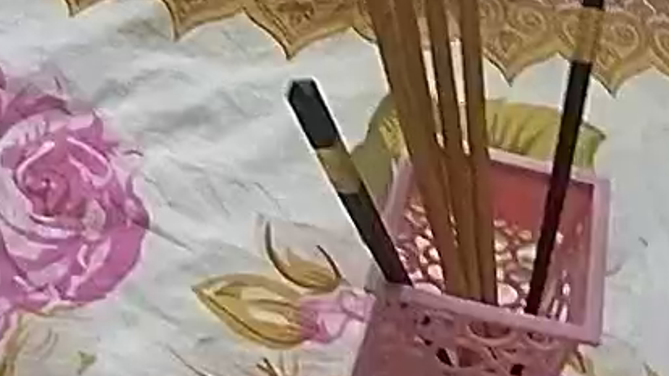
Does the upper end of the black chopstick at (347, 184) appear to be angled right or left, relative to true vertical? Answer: Left.
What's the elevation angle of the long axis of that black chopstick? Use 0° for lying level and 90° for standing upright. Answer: 63 deg.
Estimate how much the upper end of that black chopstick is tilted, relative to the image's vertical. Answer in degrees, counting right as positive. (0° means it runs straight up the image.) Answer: -28
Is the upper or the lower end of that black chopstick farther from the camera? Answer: Lower.
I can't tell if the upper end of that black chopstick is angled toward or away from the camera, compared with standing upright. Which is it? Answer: Toward.
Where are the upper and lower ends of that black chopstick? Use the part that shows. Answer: (294, 80) and (402, 286)
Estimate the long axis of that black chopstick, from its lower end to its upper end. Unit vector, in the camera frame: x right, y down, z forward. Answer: x=-0.31, y=-0.58, z=-0.75
